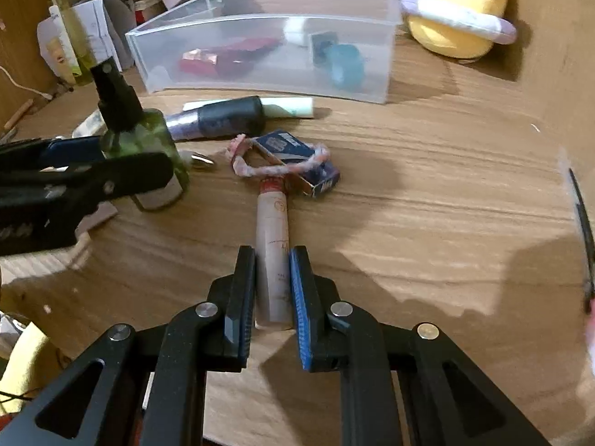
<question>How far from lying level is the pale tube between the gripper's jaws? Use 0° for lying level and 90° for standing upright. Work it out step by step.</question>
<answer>Ends: upper <271, 177>; lower <274, 330>
Axis, lower to upper (right, down, forward): x=-0.08, y=-0.77, z=0.63
Up: x=-0.06, y=-0.57, z=-0.82
Result: 4°</answer>
